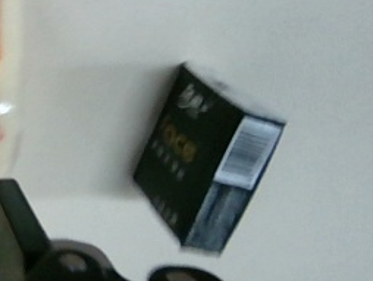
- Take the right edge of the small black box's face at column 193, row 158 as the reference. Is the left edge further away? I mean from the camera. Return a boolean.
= true
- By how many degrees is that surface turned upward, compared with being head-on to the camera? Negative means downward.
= 8
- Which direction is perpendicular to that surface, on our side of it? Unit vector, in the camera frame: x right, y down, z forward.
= (-0.75, -0.10, -0.65)
